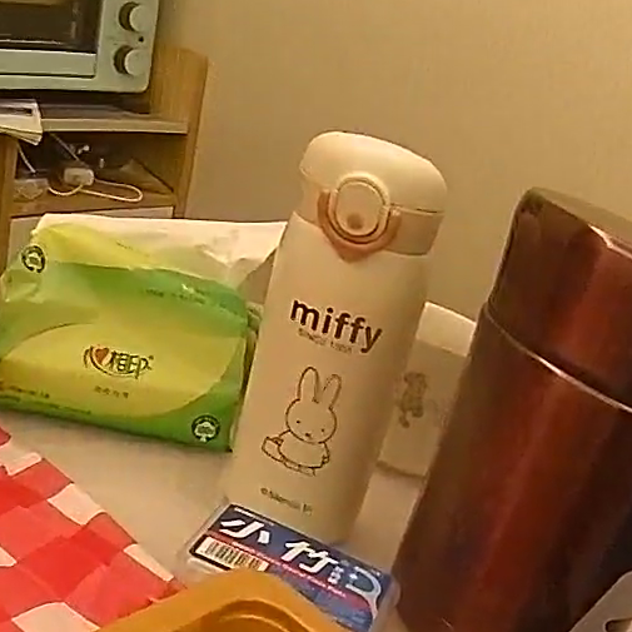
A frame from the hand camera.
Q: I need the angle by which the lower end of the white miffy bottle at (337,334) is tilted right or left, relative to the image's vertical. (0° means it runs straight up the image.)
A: Left by 15°.
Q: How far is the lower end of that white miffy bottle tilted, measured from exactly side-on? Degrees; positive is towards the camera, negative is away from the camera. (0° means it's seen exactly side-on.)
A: -19
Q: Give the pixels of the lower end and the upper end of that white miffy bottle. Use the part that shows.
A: (282,528) and (383,139)
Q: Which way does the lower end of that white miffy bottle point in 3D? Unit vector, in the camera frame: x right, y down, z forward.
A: x=-0.25, y=0.92, z=0.30
